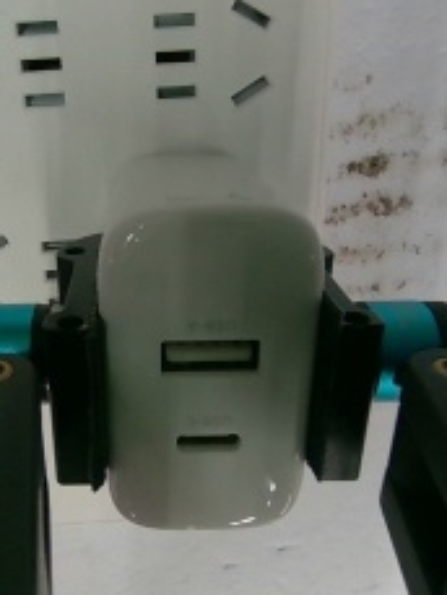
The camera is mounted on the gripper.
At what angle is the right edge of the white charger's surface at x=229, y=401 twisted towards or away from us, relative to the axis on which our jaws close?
2° away
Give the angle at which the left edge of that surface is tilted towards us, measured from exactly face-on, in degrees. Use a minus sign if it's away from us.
12
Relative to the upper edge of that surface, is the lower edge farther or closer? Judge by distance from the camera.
farther
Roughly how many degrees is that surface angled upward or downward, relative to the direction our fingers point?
0°
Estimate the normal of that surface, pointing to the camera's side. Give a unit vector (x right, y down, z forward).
(0.18, 0.34, -0.93)
